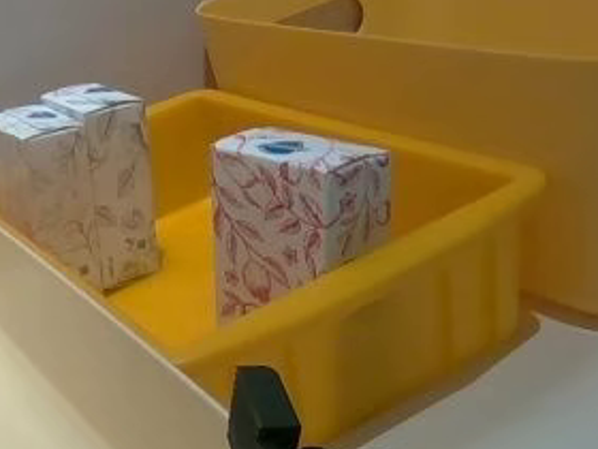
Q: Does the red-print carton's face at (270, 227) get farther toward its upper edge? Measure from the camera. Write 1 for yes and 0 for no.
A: 0
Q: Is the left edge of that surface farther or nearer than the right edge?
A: Farther.
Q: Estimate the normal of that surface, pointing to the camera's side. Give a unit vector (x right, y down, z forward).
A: (-0.67, 0.35, -0.65)
